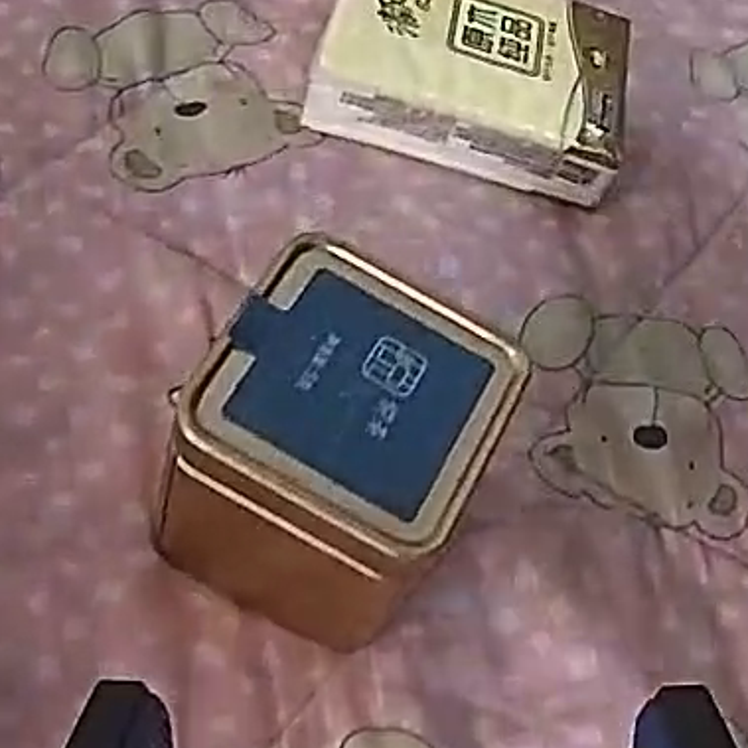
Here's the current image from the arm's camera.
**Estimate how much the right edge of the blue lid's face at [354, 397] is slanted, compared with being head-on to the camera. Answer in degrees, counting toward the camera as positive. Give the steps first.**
Normal (right, down, forward): (0.23, -0.48, -0.85)
Result: -14

